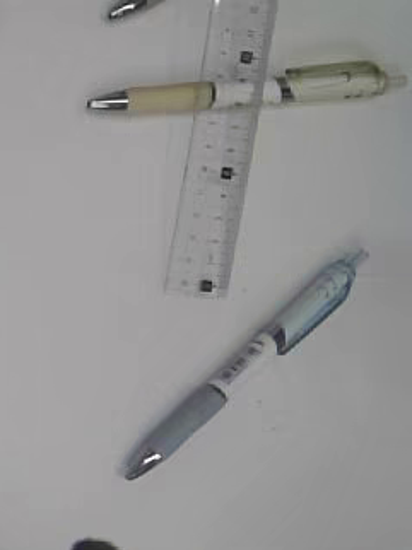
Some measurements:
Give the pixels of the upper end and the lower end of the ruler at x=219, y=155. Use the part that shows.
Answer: x=250, y=0 and x=191, y=296
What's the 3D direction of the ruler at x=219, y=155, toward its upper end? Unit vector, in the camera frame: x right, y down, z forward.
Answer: x=0.16, y=-0.97, z=0.17
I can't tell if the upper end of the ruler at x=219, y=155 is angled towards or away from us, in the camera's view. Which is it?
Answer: away
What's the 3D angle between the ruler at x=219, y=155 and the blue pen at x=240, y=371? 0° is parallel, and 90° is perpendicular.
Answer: 38 degrees
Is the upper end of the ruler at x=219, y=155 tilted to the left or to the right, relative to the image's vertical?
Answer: right
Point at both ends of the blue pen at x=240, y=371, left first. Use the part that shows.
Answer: x=124, y=475 and x=368, y=255
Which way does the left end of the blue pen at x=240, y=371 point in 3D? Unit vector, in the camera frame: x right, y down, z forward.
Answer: x=-0.66, y=0.62, z=-0.42
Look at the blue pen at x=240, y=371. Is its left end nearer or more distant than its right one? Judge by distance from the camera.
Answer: nearer
